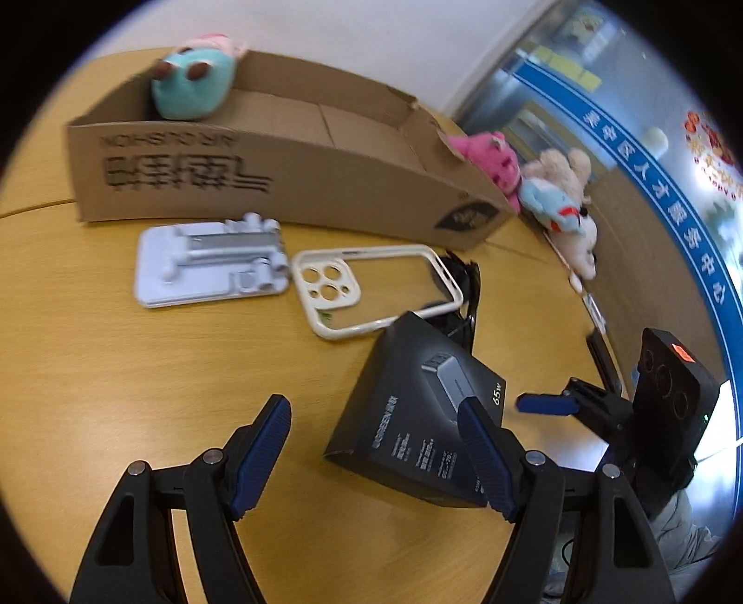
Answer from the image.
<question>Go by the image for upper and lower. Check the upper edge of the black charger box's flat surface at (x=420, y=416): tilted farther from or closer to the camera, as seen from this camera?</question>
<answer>farther from the camera</answer>
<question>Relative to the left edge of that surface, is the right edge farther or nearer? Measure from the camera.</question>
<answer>farther</answer>
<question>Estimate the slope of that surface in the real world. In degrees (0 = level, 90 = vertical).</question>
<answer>3°</answer>
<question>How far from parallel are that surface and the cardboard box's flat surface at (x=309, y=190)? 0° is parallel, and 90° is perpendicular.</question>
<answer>86°</answer>
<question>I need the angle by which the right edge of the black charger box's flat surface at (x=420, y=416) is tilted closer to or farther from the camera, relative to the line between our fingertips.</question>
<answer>farther from the camera by 25°</answer>
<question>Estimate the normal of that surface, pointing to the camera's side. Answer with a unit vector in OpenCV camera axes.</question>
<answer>(0.43, -0.54, -0.72)</answer>
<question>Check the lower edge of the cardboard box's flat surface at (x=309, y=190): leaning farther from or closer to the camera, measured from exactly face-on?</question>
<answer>farther from the camera</answer>
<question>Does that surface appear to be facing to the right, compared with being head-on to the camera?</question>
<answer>yep</answer>
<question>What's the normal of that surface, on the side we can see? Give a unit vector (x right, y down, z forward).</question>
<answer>(0.25, 0.88, -0.41)</answer>
